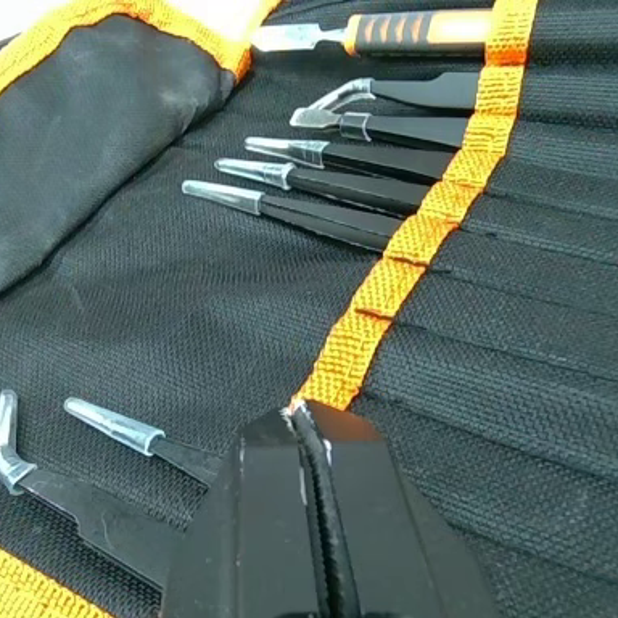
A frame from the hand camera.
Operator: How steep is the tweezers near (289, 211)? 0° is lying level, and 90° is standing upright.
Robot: 3 degrees
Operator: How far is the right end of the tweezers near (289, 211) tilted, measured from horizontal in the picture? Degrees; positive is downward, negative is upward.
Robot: 14
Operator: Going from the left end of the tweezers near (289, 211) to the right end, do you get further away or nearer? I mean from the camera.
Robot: nearer
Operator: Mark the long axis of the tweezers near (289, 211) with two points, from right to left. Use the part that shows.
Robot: (396, 238) and (182, 184)
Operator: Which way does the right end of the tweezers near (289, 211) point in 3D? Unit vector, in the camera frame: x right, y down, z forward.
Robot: [0.87, 0.29, -0.41]
